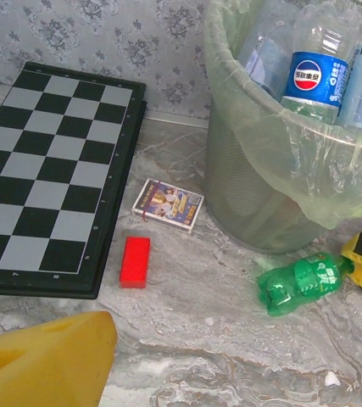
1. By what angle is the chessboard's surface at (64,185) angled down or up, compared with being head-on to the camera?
up by 35°
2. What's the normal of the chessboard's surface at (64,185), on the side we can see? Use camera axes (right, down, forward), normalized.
(0.04, -0.52, -0.85)
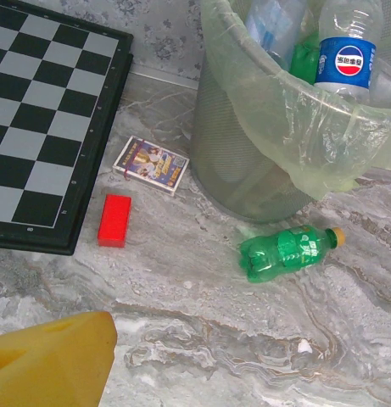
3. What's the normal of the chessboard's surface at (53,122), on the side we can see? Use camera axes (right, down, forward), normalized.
(0.15, -0.43, -0.89)
